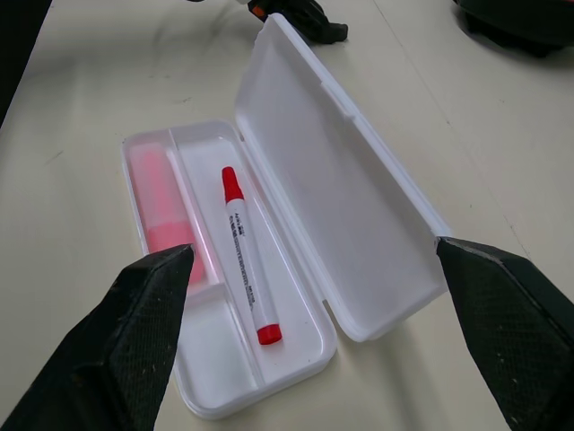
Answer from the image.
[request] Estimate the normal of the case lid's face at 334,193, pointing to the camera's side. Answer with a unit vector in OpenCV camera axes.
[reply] (-0.88, 0.14, -0.46)
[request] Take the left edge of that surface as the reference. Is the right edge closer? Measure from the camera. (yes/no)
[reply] Yes.
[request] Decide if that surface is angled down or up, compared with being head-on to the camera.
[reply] Down.
